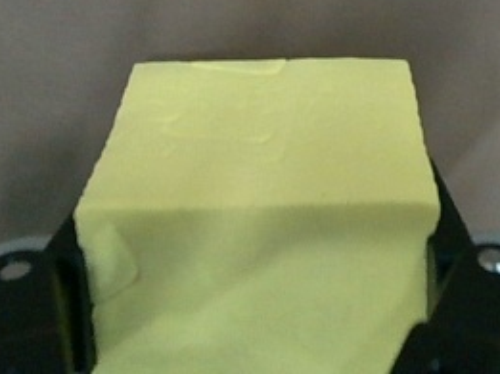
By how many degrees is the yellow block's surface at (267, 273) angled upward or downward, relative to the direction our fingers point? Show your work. Normal (right, down, forward): x=-0.03, y=0.51, z=-0.86
Fingers: x=0.08, y=-0.45, z=0.89
Result: 4 degrees down
